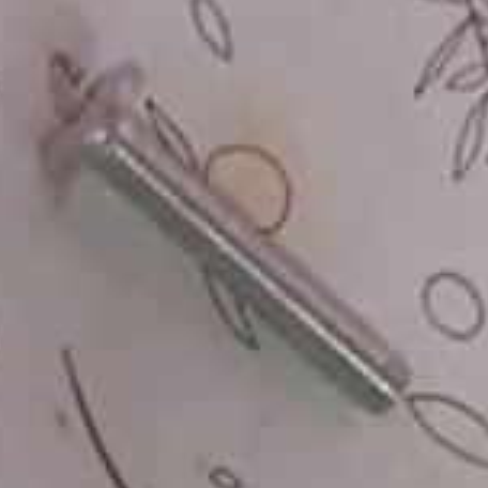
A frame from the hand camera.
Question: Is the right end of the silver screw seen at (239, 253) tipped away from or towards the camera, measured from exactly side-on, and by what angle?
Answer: away from the camera by 6°

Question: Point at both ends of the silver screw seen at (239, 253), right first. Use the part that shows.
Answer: (402, 404) and (72, 98)

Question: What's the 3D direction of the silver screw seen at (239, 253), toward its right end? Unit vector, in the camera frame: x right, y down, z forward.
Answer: x=0.75, y=0.65, z=0.11

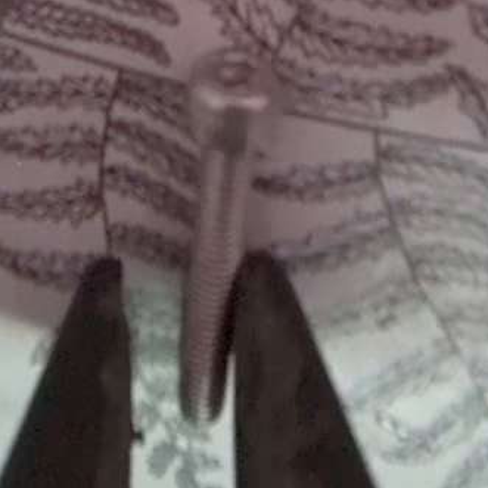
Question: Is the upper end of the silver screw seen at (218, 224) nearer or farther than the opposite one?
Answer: nearer

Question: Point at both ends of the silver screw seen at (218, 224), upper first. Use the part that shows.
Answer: (236, 50) and (198, 422)

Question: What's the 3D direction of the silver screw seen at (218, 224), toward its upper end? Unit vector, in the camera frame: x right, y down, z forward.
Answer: x=0.11, y=-0.80, z=-0.59

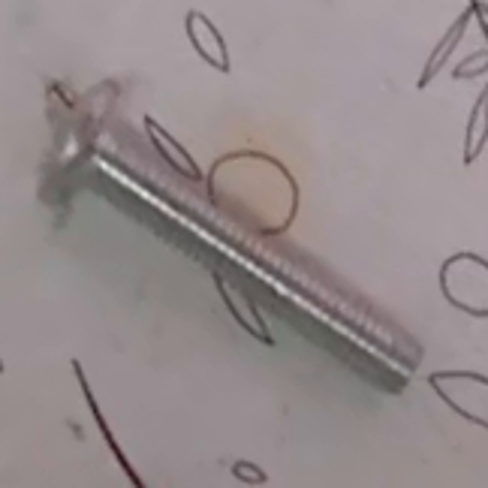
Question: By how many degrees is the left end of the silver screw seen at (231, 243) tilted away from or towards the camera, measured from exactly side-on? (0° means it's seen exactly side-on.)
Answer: 0°

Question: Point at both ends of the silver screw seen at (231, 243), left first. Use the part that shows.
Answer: (35, 108) and (416, 372)

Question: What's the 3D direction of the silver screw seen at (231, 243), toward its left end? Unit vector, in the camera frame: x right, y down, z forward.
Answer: x=-0.84, y=-0.54, z=0.00

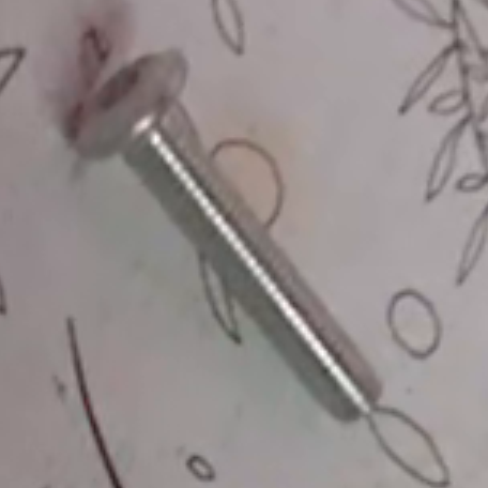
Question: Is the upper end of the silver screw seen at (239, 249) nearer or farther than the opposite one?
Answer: nearer

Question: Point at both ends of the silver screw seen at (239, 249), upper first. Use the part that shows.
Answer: (108, 78) and (369, 419)

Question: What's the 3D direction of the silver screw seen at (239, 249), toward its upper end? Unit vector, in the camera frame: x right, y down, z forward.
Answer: x=-0.59, y=-0.72, z=-0.37

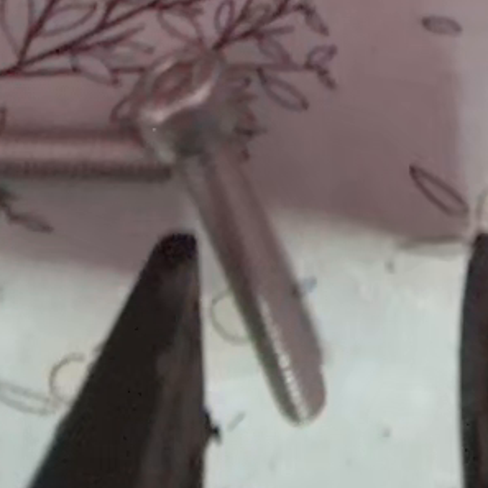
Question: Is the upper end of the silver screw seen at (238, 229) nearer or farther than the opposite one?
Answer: nearer

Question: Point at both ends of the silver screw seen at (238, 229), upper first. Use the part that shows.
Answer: (165, 62) and (319, 413)

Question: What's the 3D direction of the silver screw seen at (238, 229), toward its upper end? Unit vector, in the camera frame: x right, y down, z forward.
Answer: x=-0.38, y=-0.71, z=-0.59

